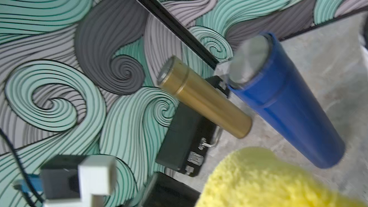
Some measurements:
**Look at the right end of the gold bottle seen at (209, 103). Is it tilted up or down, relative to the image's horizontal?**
down

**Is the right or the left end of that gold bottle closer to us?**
left

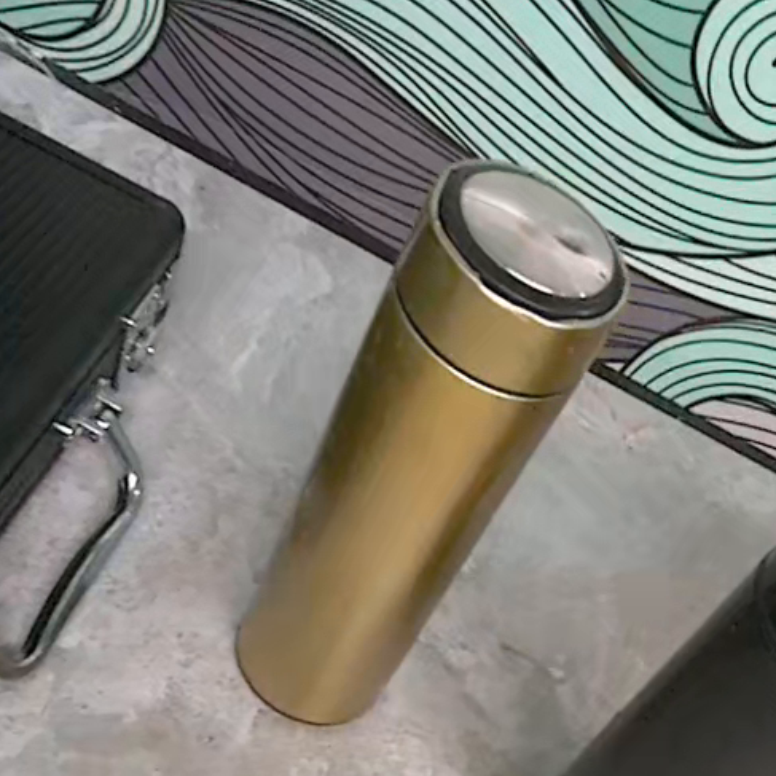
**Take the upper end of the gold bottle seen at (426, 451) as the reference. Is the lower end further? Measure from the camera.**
yes

